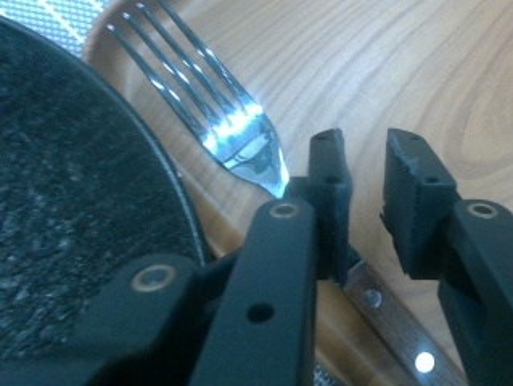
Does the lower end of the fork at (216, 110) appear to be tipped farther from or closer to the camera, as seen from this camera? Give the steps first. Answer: Ends: lower (284, 193); upper (132, 7)
Axis, upper to lower (right, down, forward): [0.61, 0.77, -0.18]
Result: closer
